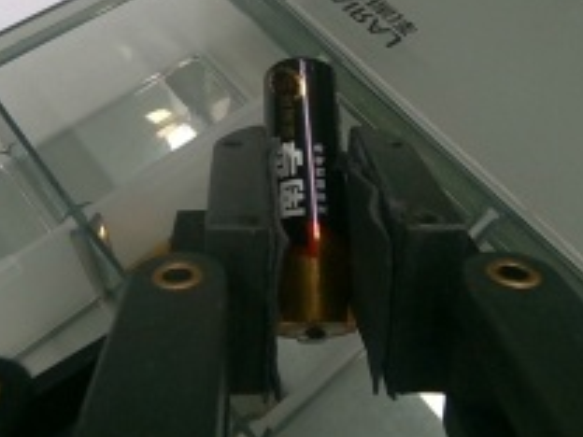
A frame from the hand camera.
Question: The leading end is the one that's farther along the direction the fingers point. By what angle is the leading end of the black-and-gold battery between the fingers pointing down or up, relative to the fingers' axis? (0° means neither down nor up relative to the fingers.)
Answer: Up by 44 degrees

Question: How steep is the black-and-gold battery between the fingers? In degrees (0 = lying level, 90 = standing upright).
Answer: 4 degrees

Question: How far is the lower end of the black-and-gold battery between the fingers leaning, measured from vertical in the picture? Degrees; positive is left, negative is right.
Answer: -4

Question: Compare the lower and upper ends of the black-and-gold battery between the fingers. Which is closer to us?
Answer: The lower end

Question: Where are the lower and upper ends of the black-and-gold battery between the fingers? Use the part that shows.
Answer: x=320, y=340 and x=299, y=59

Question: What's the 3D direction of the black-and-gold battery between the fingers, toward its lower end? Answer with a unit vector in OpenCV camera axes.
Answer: x=0.05, y=0.93, z=-0.37

